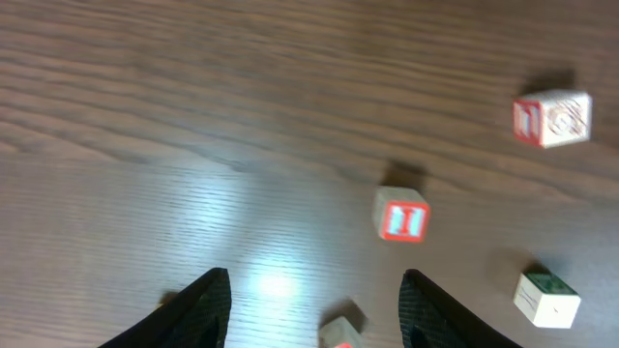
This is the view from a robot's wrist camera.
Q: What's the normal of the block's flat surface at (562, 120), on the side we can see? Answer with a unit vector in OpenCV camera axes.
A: x=0.00, y=0.30, z=-0.95
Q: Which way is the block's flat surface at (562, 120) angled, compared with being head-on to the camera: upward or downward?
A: down
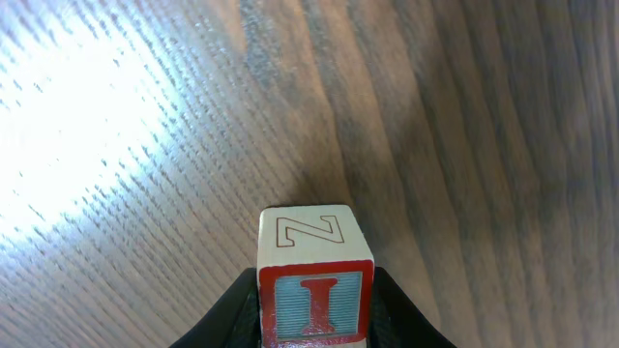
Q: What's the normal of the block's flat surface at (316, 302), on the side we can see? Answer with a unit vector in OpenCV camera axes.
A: x=0.10, y=0.33, z=-0.94
